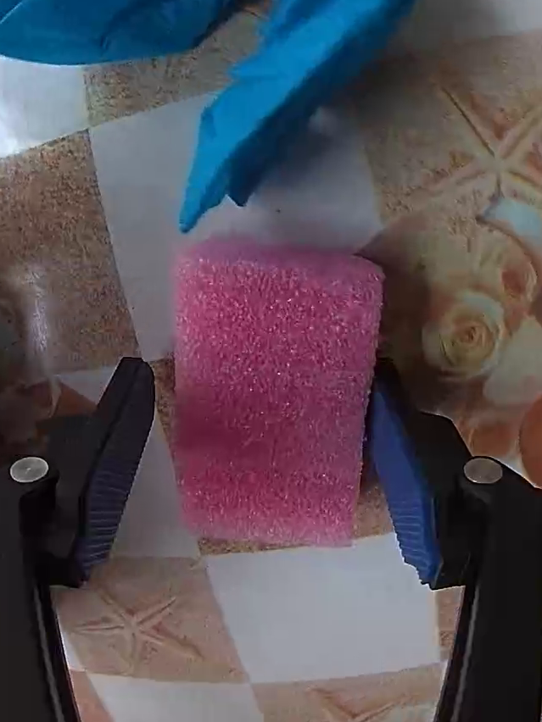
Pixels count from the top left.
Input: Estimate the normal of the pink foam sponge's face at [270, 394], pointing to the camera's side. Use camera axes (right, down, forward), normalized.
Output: [-0.10, 0.30, -0.95]
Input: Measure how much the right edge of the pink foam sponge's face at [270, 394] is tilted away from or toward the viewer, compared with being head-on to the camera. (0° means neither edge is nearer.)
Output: toward by 6 degrees
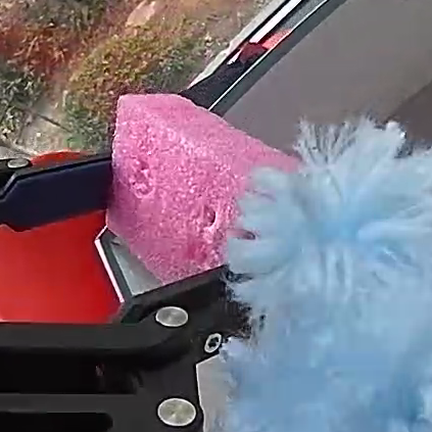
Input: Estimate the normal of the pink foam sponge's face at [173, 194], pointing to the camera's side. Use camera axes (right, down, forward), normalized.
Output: [-0.81, 0.10, -0.58]
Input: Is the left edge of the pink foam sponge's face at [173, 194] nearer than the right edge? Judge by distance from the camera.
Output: no
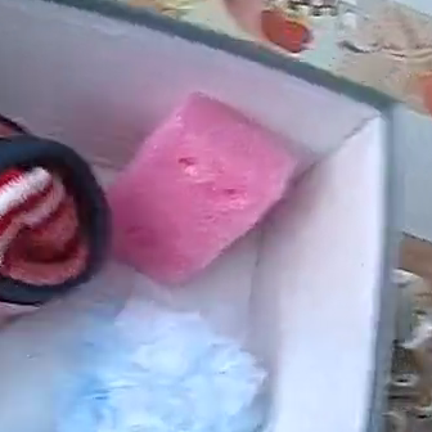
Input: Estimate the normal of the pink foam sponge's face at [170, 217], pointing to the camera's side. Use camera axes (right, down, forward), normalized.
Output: [-0.24, 0.72, -0.66]
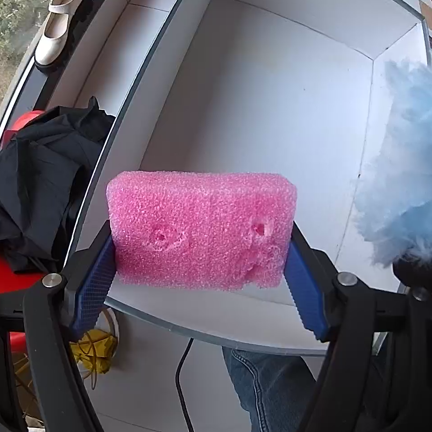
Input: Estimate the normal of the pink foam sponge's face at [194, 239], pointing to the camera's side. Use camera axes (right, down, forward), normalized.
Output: [0.03, 0.40, -0.92]
